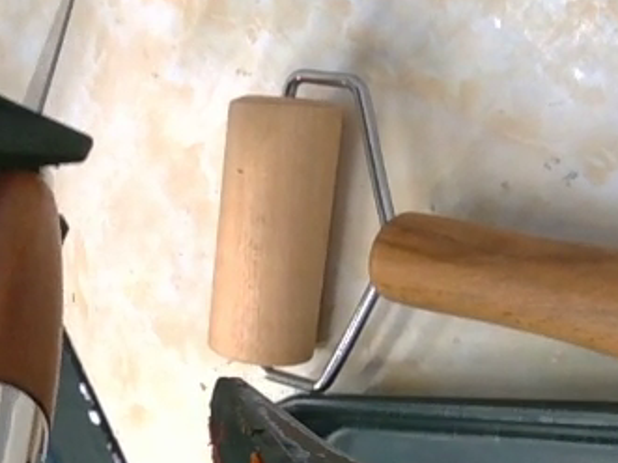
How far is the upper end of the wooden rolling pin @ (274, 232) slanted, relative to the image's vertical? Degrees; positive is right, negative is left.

6

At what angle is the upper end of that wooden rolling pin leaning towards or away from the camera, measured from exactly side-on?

10 degrees towards the camera.

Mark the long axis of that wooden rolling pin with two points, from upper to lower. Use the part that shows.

(289, 96) and (260, 365)

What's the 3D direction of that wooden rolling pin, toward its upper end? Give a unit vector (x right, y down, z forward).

[0.10, -0.98, -0.16]

